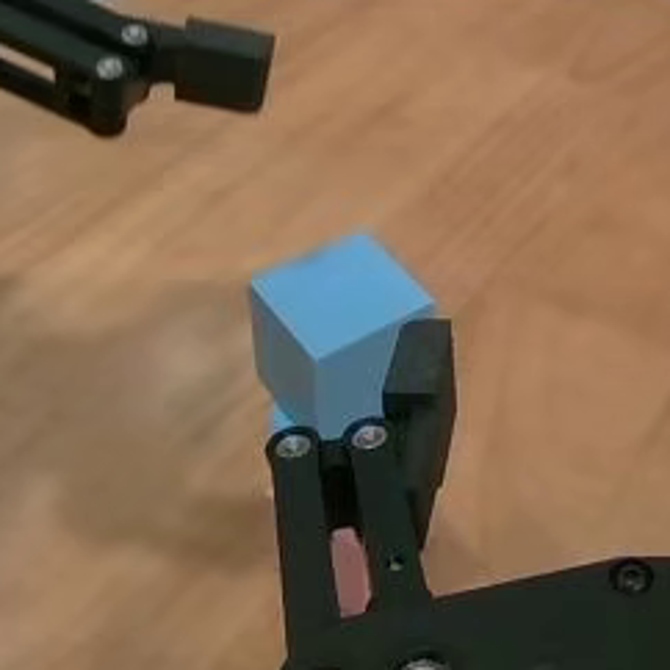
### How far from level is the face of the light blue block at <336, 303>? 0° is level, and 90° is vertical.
2°

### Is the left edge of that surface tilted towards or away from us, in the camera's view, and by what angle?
7° away

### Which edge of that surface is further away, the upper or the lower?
upper

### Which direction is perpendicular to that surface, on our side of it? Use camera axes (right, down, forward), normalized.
[-0.09, -0.71, -0.70]

